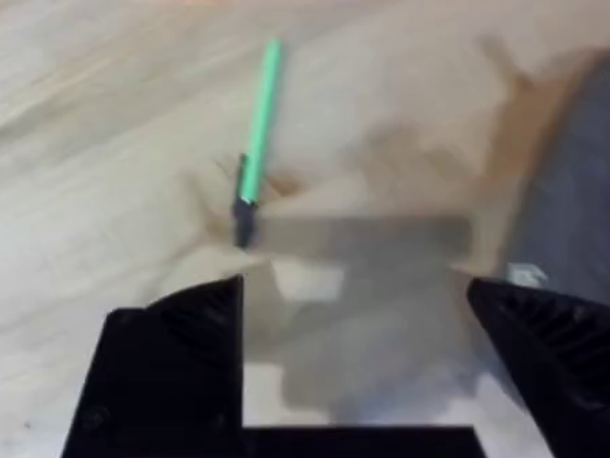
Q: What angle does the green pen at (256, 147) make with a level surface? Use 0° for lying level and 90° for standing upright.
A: 1°
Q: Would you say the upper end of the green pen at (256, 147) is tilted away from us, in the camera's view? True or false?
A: true
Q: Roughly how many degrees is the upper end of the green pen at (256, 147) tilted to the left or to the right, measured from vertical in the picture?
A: 10° to the right
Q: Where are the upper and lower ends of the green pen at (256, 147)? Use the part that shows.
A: (276, 38) and (238, 246)
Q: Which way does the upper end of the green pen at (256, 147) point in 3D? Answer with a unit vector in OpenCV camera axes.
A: (0.17, -0.98, 0.11)
